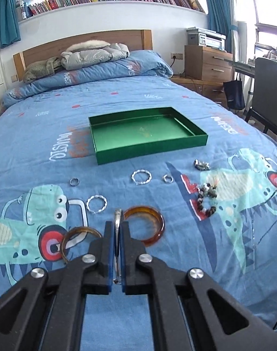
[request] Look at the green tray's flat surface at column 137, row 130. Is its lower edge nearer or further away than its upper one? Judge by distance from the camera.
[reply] Nearer.
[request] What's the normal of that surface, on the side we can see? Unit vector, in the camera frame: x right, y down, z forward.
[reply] (0.01, -0.72, -0.69)
